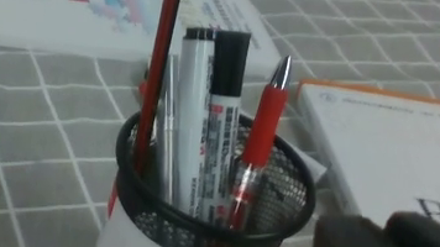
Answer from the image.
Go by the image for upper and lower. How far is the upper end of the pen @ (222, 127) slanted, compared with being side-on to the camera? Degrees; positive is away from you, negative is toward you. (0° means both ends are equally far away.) 0
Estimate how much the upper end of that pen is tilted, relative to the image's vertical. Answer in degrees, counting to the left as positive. -6
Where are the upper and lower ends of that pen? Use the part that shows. (231, 31) and (212, 223)
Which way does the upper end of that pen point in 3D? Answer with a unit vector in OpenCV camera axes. x=0.10, y=-1.00, z=0.00
